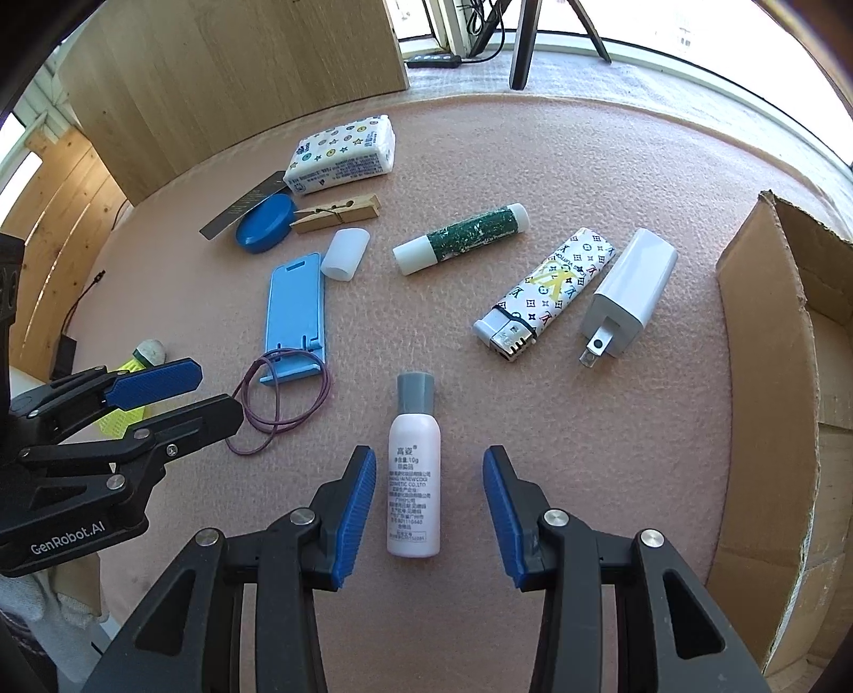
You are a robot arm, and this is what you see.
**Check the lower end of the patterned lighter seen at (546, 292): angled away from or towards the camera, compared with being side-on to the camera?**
Towards the camera.

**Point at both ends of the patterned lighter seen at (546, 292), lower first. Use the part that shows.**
(489, 349) and (602, 234)

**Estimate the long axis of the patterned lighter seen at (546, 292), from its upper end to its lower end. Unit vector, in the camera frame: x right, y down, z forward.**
x=-0.72, y=0.68, z=-0.10

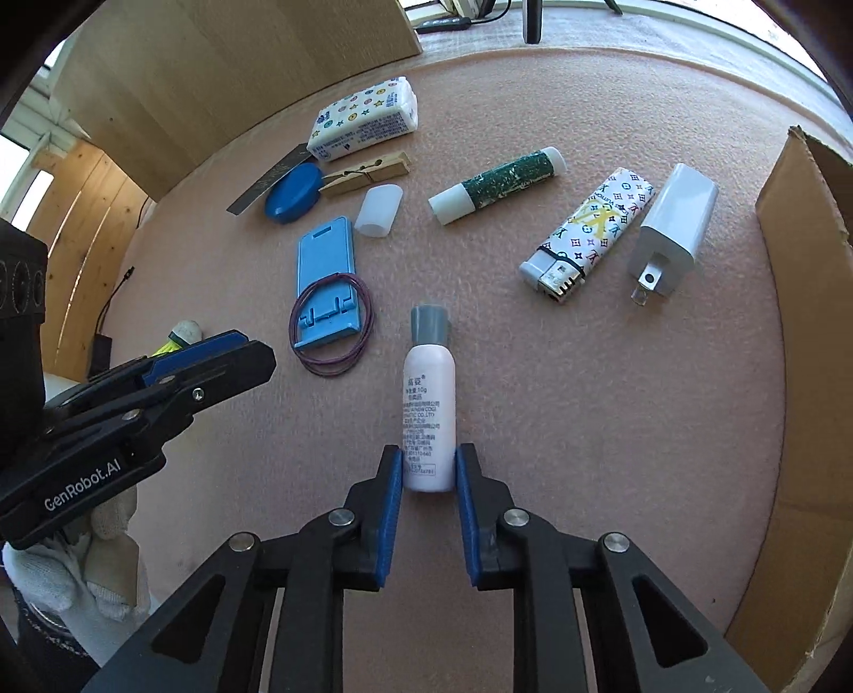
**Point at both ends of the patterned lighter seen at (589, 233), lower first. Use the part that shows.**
(536, 291) and (640, 174)

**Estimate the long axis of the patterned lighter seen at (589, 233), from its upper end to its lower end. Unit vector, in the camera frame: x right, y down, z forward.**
x=-0.68, y=0.73, z=0.06

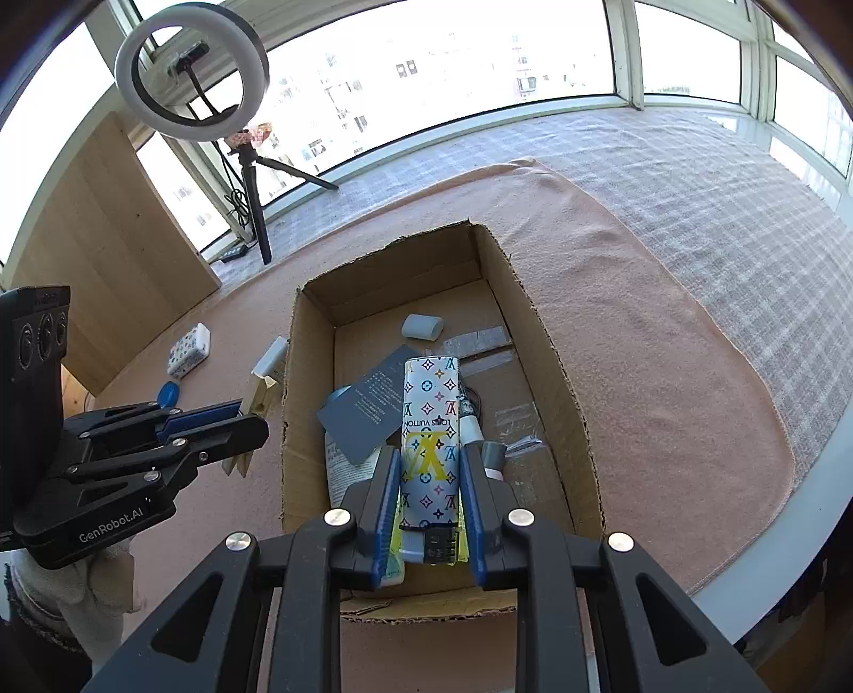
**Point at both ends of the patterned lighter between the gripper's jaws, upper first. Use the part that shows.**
(434, 355) and (427, 562)

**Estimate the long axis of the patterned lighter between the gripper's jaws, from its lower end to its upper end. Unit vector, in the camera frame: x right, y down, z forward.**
x=0.04, y=-0.91, z=0.41

